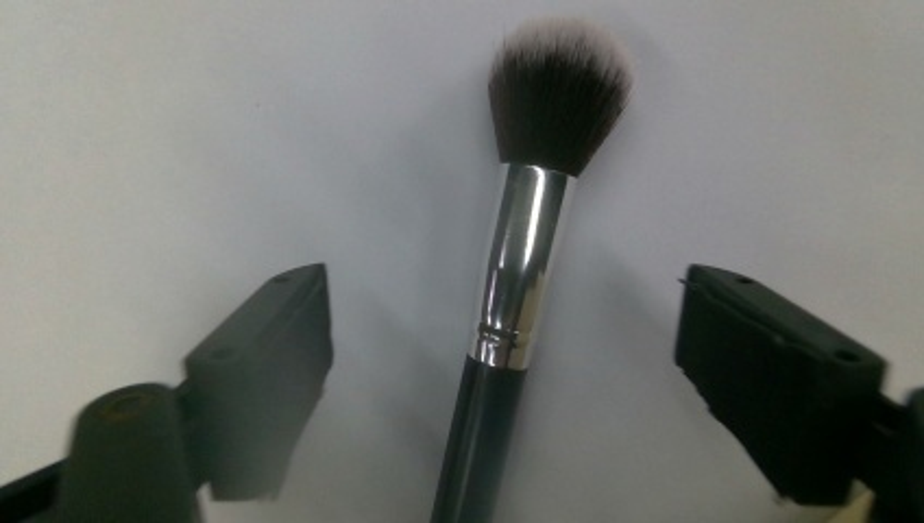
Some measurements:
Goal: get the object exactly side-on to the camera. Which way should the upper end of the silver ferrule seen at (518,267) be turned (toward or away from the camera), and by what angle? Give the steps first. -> Ends: upper (539,167); lower (497,366)
Axis, lower to upper (right, down, forward): x=0.19, y=-0.97, z=-0.14
Result: turn it away from the camera by 8°
